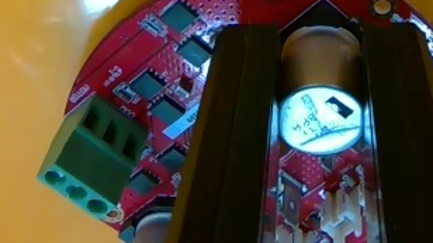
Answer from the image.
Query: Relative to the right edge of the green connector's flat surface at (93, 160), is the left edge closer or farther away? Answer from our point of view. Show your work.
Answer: Normal (right, down, forward): [0.59, 0.01, -0.80]
Result: Closer
